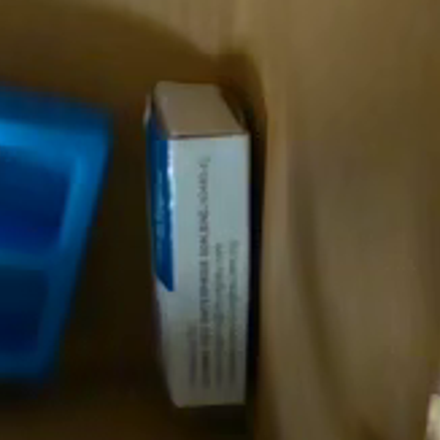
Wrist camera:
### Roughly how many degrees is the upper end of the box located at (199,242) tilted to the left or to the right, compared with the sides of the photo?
1 deg left

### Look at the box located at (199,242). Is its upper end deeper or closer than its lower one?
closer

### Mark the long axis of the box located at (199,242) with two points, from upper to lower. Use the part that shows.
(197,82) and (202,405)

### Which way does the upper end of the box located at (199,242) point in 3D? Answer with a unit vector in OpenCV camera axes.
x=0.00, y=-0.94, z=-0.34

